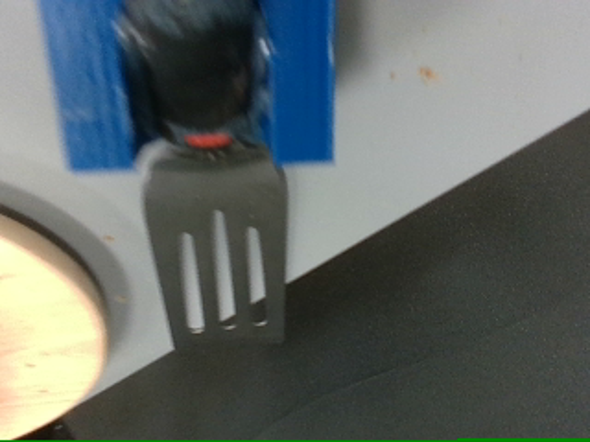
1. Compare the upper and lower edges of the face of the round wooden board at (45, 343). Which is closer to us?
Upper
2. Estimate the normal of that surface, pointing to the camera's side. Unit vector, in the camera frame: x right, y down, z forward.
[0.14, 0.63, -0.76]
